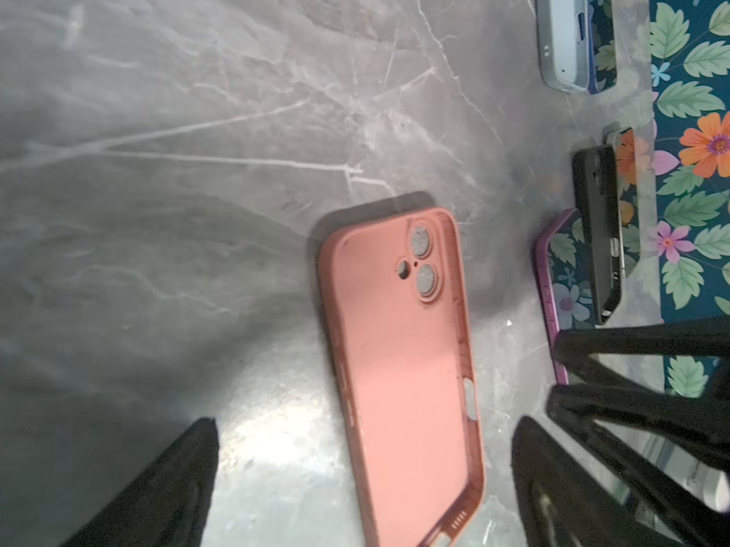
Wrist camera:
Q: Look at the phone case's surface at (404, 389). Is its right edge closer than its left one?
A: no
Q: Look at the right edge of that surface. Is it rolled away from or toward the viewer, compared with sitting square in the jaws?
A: away
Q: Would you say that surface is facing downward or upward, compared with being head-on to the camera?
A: down
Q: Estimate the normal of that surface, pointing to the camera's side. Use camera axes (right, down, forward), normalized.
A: [0.63, 0.08, -0.77]
